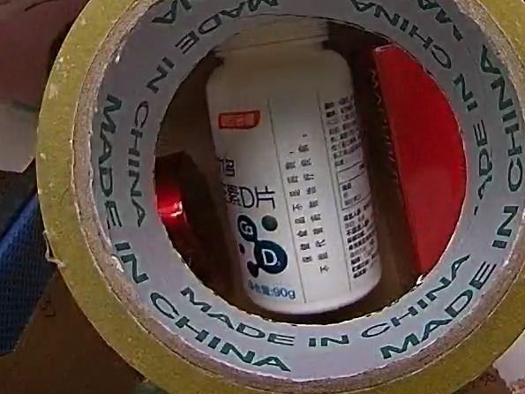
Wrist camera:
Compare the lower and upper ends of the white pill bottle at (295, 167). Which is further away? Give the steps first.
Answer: Ends: upper (268, 20); lower (324, 313)
Axis, lower to upper (right, down, forward): [-0.18, -0.96, -0.21]
Result: lower
